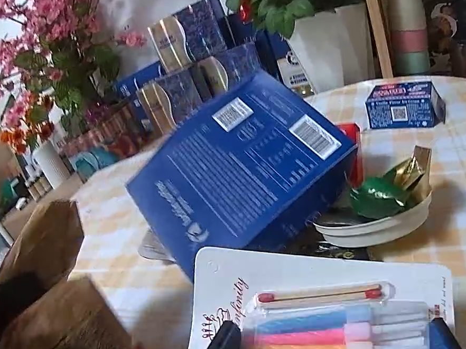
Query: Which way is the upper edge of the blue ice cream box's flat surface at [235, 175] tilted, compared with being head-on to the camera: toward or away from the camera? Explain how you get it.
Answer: Normal (right, down, forward): (-0.27, -0.45, -0.85)
Result: away
